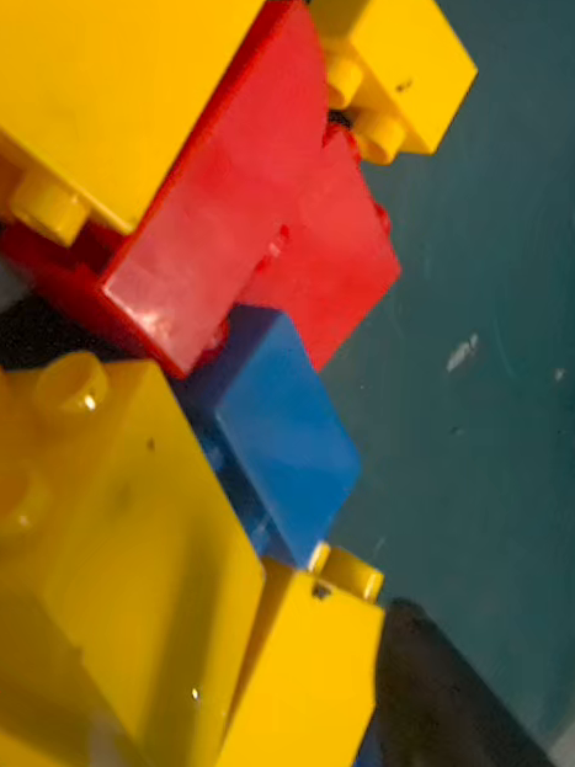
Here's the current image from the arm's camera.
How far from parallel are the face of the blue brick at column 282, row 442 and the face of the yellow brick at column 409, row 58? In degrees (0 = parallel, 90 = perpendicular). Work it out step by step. Normal (right, down, forward): [0.74, 0.18, -0.65]
Other normal: [0.73, 0.24, -0.64]
Result: 4 deg
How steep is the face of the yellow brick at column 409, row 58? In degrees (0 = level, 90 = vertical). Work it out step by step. Normal (right, down, forward): [0.73, 0.24, -0.64]
Up: [0.68, 0.30, -0.67]
Result: 5 deg
